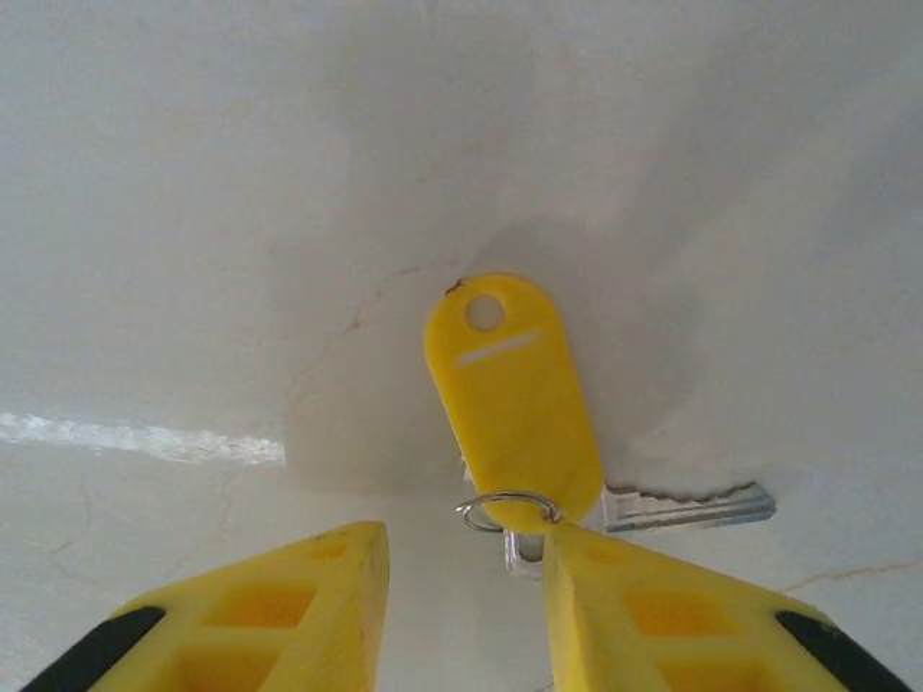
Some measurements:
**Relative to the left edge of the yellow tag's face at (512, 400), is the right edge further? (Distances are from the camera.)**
Yes

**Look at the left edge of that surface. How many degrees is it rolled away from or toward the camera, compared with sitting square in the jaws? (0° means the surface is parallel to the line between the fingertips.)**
Toward by 6 deg

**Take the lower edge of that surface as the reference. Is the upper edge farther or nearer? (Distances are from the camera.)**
Nearer

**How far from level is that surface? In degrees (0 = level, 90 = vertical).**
8 deg

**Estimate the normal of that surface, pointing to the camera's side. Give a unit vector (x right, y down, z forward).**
x=0.09, y=0.27, z=-0.96

